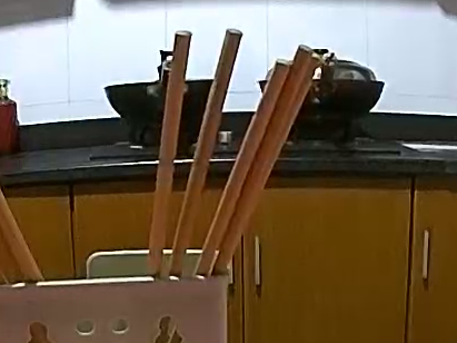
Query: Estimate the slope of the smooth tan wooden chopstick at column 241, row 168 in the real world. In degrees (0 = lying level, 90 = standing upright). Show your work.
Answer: Ends: lower column 200, row 275; upper column 284, row 61
Axis, upper to lower (right, down, forward): (-0.33, 0.87, 0.36)
Up: (-0.01, -1.00, -0.09)
Result: 64 deg.
